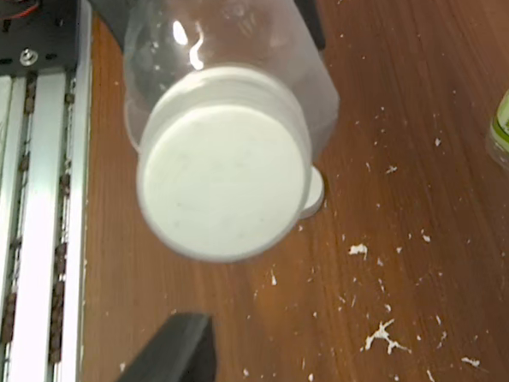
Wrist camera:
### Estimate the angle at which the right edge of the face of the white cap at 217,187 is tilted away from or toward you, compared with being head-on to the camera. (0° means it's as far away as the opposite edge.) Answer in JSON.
{"direction": "toward", "degrees": 4}

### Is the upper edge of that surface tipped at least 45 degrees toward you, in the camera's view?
no

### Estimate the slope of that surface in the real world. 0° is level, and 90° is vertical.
52 degrees

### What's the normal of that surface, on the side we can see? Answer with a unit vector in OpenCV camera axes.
[-0.01, 0.48, -0.88]

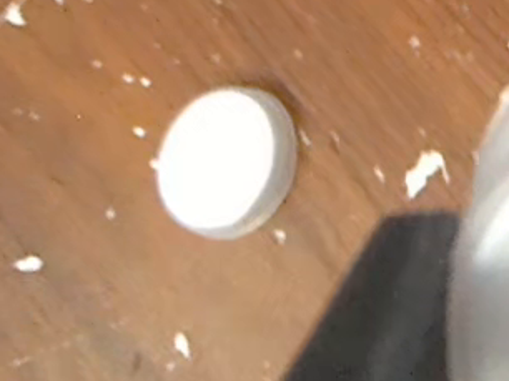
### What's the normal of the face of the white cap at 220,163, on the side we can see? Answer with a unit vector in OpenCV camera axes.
[-0.28, -0.10, -0.95]

